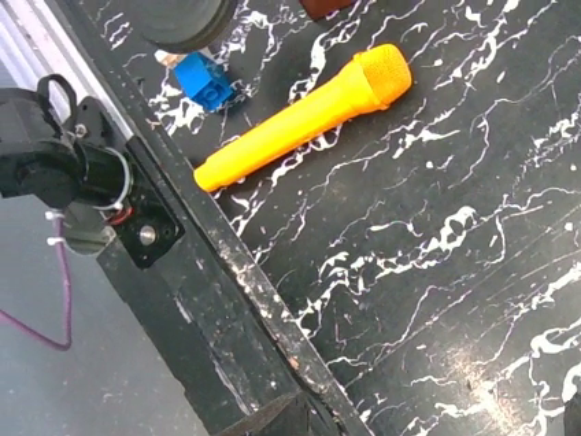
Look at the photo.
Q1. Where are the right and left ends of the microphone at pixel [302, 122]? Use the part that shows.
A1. [405, 61] and [197, 184]

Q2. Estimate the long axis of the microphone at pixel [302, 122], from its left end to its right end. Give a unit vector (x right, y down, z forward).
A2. x=0.75, y=-0.40, z=-0.52

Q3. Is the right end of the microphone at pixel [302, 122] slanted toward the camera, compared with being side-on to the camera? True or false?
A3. True

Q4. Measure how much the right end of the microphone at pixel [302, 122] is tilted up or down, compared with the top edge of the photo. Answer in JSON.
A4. {"direction": "up", "degrees": 31}

